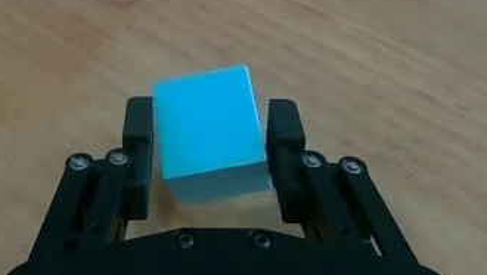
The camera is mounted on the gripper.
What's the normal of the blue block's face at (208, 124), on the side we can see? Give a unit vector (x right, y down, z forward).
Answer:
(-0.04, -0.33, -0.94)
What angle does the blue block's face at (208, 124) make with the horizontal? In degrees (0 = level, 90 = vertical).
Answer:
2 degrees
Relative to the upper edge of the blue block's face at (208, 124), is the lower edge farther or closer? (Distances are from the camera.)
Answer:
Closer
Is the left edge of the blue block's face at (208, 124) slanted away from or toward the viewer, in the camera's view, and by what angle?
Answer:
Away by 6 degrees
